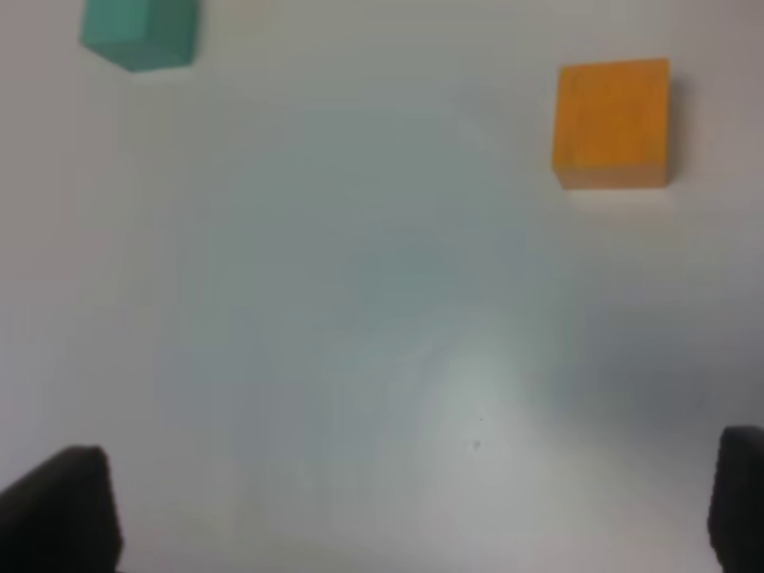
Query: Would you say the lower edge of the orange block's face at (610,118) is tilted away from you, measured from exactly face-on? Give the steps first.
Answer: Normal (right, down, forward): [-0.30, -0.13, -0.94]
Result: no
